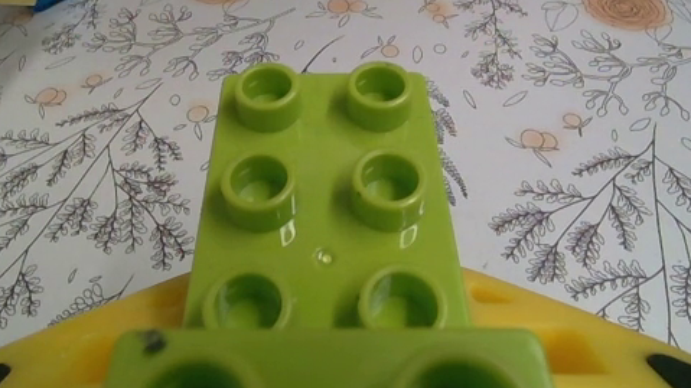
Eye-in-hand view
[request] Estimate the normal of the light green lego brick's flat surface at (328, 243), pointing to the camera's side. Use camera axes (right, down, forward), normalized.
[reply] x=0.01, y=-0.53, z=-0.85
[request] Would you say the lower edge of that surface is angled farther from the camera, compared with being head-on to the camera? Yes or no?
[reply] No.
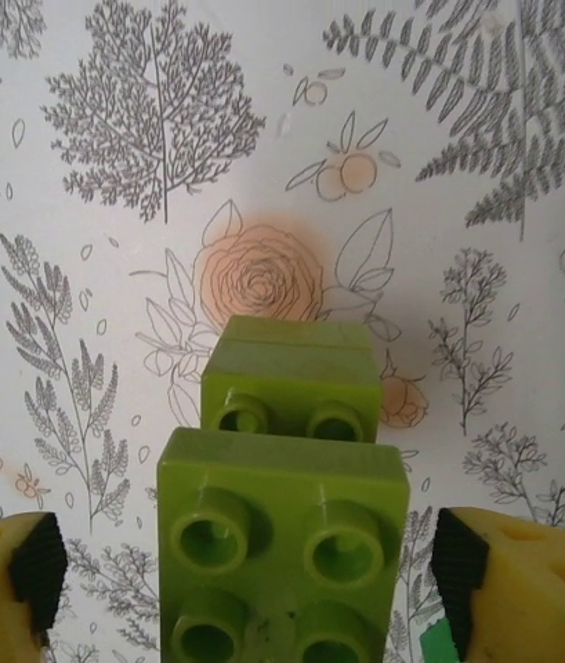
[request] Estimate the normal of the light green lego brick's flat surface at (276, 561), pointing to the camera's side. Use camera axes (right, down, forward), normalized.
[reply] x=-0.02, y=0.28, z=-0.96
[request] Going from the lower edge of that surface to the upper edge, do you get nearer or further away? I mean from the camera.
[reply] Nearer.
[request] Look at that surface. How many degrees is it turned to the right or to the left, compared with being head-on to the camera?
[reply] Left by 3 degrees.
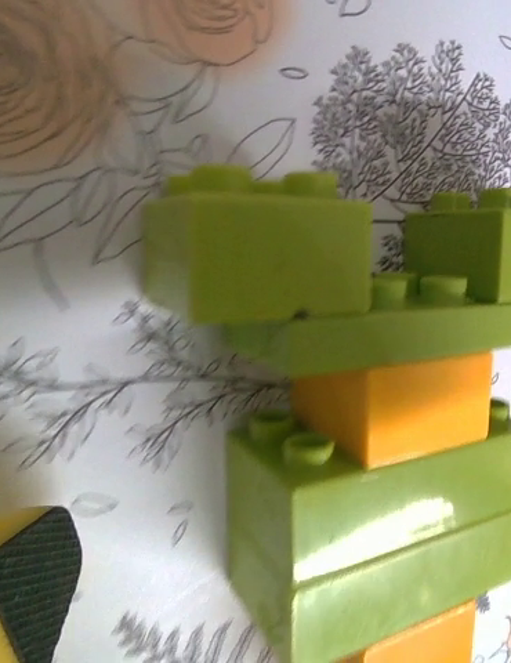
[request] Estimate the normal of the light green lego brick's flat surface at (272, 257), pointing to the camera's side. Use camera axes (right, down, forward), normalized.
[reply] x=0.38, y=0.14, z=-0.91
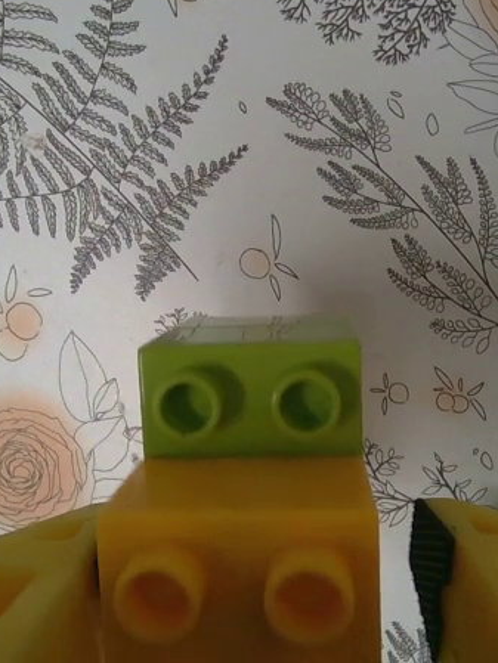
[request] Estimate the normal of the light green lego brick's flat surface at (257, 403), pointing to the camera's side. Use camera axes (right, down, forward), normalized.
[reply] x=-0.03, y=0.26, z=-0.97
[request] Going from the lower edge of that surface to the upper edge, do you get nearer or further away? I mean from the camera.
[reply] Nearer.
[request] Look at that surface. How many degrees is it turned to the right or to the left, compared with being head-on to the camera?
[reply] Left by 1 degree.
